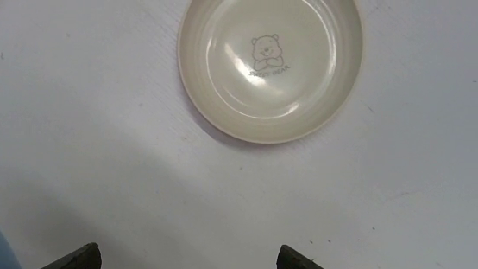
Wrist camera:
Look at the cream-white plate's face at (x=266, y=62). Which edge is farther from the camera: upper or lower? The upper edge
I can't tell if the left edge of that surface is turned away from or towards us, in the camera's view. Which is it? Towards us
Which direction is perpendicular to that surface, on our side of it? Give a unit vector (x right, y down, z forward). (0.08, -0.09, -0.99)
